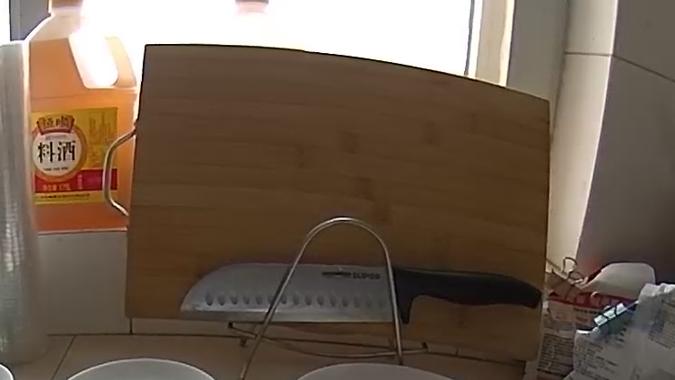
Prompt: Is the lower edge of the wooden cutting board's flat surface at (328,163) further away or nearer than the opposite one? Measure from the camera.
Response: nearer

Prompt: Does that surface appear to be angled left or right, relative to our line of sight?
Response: right

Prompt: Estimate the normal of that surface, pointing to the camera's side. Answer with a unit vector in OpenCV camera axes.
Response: (0.15, -0.22, -0.96)

